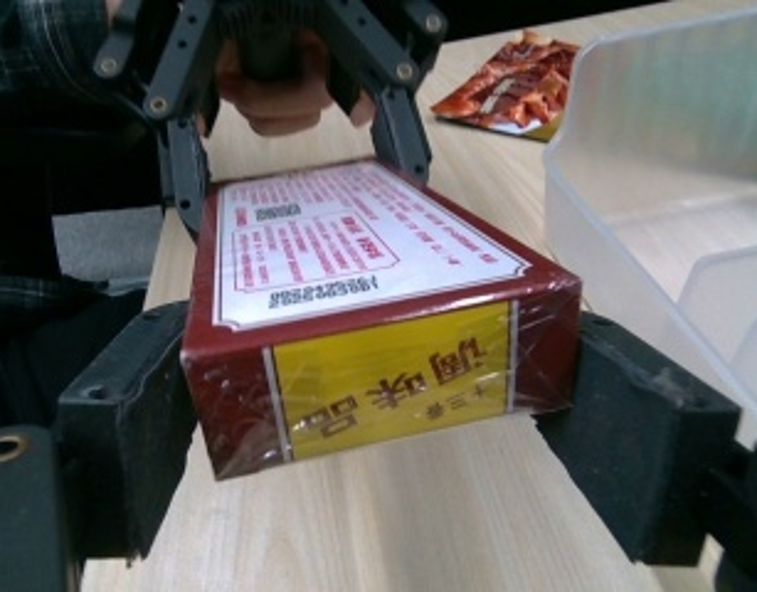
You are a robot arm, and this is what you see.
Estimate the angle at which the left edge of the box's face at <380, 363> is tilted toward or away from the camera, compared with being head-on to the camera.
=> Toward by 17°.
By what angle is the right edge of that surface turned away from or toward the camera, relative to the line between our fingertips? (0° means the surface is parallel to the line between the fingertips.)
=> Away by 9°.
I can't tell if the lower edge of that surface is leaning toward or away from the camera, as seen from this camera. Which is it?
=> Away.
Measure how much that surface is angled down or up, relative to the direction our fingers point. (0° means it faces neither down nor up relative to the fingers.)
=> Down by 2°.
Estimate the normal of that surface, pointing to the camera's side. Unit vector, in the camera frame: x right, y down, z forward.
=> x=0.27, y=0.34, z=-0.90
